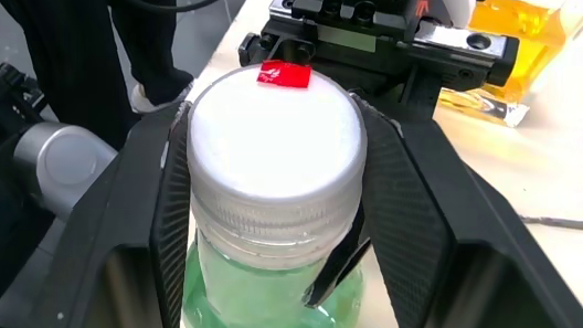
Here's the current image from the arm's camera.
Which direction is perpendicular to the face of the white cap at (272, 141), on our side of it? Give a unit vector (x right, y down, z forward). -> [0.08, -0.57, -0.82]
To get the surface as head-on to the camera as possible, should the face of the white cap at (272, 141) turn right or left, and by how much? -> turn it left by 3°
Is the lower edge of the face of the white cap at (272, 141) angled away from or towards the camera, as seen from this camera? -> towards
